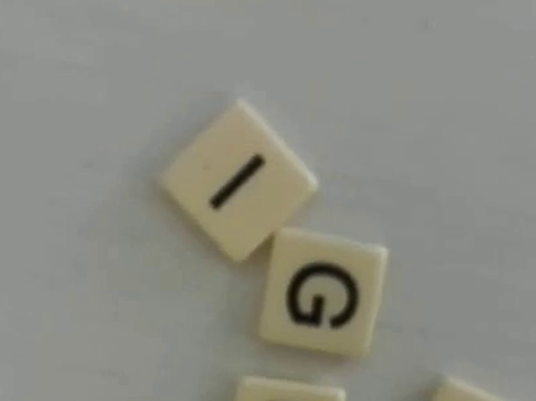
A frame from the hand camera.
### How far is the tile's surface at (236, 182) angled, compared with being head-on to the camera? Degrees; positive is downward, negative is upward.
0

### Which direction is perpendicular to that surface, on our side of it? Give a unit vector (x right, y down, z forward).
x=0.01, y=0.01, z=-1.00

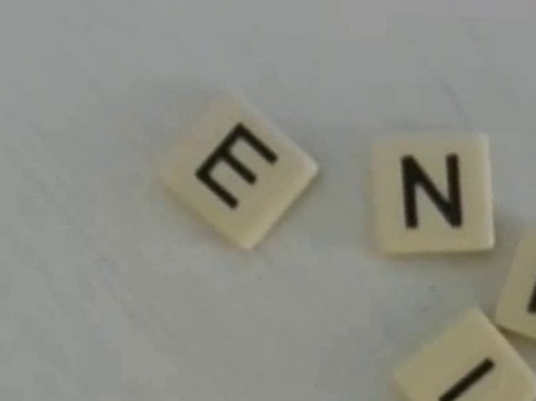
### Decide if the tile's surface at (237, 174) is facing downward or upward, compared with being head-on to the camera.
Up

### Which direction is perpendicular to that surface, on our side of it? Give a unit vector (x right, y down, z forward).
x=-0.26, y=-0.19, z=-0.95

